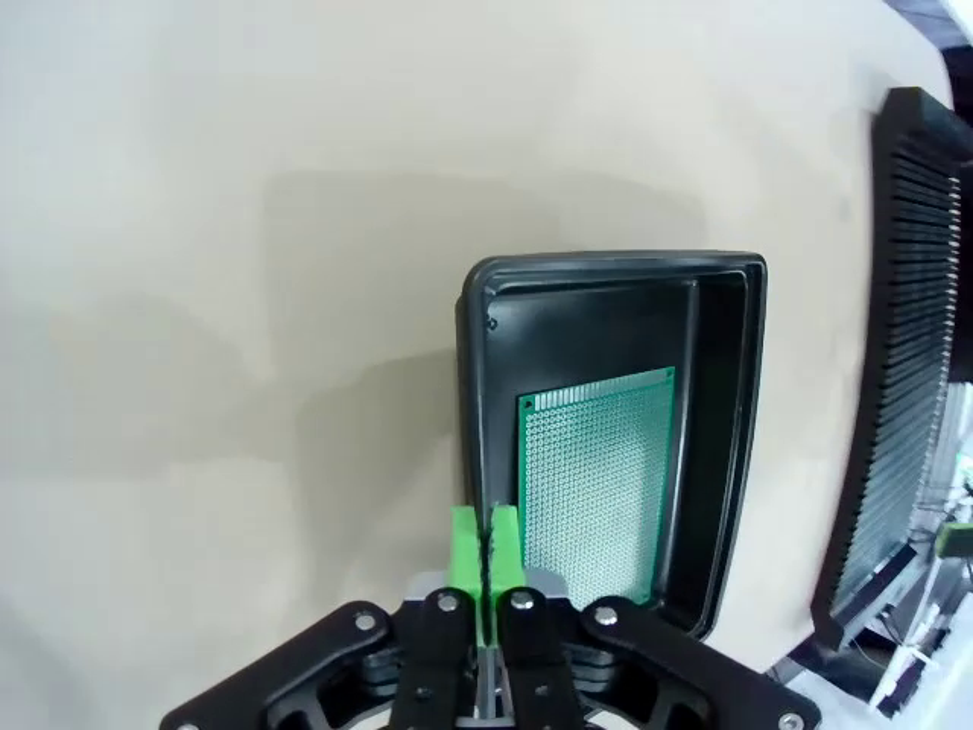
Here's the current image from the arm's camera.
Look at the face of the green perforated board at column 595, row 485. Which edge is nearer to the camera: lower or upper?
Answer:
Upper.
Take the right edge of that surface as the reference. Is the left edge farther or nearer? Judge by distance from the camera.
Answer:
Nearer.
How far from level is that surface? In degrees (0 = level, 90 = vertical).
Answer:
2 deg.
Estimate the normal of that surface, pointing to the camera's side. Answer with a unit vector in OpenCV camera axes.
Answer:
x=0.43, y=0.18, z=-0.88
